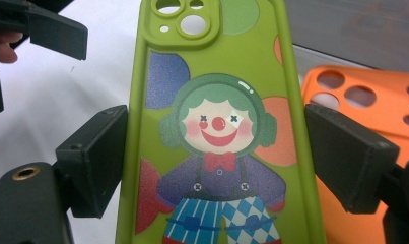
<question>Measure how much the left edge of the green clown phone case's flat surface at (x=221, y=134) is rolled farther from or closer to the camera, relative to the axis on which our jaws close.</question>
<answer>Farther by 3 degrees</answer>
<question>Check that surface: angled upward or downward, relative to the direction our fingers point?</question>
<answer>Up</answer>
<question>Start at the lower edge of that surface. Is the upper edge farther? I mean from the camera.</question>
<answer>Yep</answer>
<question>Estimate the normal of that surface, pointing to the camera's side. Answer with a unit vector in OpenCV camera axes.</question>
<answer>(-0.02, -0.32, -0.95)</answer>
